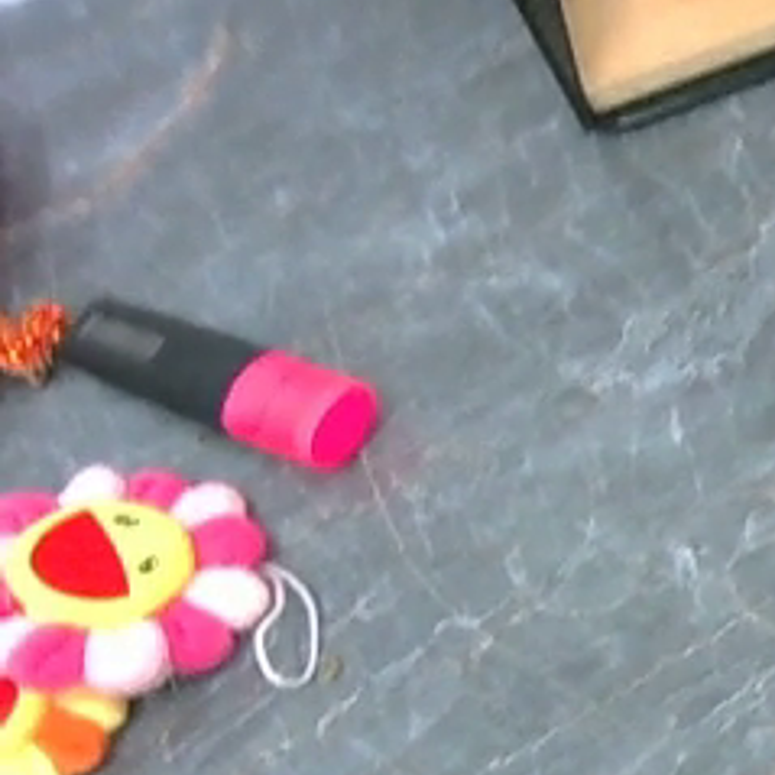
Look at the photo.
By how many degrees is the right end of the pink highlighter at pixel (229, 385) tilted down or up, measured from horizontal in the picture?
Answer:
Down by 20°.
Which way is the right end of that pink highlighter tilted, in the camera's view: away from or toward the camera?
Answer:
Toward the camera.
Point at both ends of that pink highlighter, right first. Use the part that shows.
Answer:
(372, 436) and (66, 326)
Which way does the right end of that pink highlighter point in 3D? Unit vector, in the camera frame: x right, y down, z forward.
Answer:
(0.64, 0.20, -0.74)
